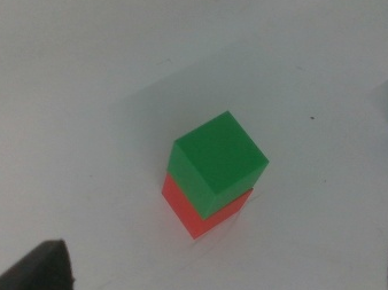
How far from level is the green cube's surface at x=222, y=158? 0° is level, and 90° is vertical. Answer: 8 deg.
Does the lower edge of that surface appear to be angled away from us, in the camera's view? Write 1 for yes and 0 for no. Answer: 0
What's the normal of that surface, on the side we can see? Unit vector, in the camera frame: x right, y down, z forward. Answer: x=0.08, y=-0.39, z=-0.92
